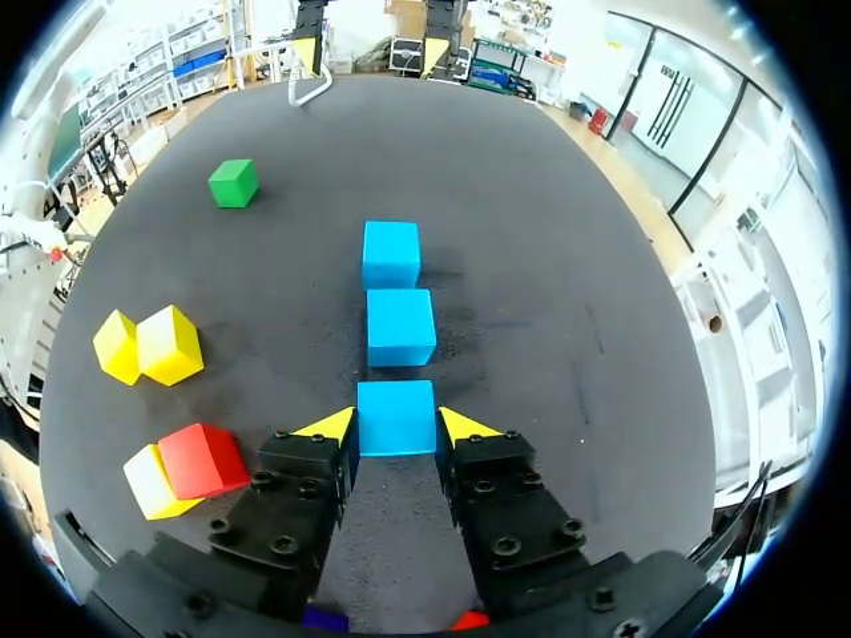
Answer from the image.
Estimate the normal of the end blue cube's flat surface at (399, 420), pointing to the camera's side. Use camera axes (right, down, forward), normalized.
(0.13, -0.50, -0.86)
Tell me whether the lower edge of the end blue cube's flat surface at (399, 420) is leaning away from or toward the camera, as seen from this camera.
toward
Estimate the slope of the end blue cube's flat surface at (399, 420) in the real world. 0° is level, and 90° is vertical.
2°
